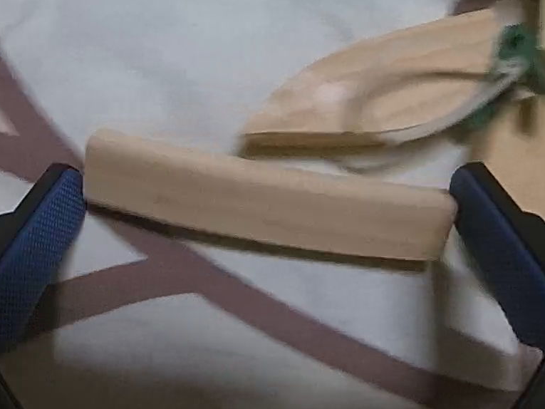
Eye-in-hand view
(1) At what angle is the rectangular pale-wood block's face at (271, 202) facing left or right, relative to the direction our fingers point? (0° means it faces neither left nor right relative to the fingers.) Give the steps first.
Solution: Normal (right, down, forward): (0.00, 0.42, -0.91)
Fingers: (-0.03, -0.59, 0.80)
Result: Left by 2°
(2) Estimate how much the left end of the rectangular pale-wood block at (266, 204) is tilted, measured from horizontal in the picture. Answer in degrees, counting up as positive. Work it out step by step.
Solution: Ends: left (83, 161); right (453, 228)
Result: 10
